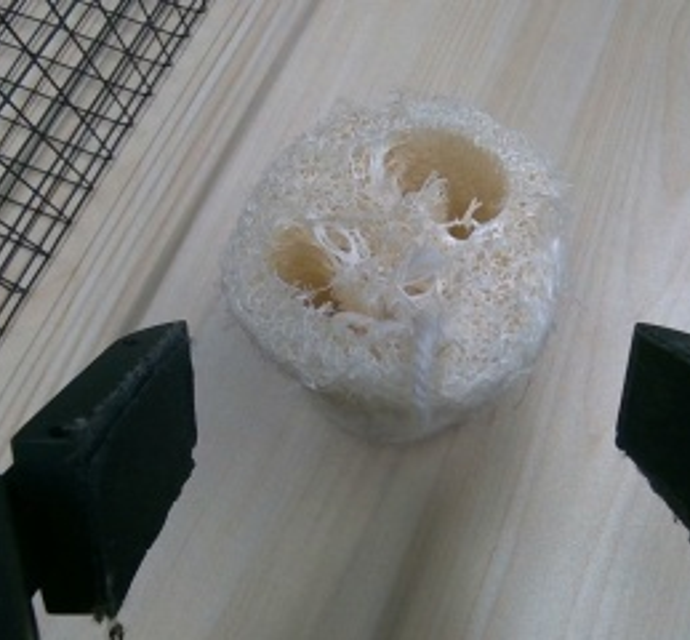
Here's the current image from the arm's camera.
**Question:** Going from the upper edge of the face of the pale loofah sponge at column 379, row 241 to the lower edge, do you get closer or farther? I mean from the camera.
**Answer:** closer

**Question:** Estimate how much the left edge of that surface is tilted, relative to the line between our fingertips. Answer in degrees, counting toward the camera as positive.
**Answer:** -9

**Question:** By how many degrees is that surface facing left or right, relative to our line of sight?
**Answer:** left by 9°

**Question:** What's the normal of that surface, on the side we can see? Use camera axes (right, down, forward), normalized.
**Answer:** x=-0.17, y=-0.47, z=-0.87

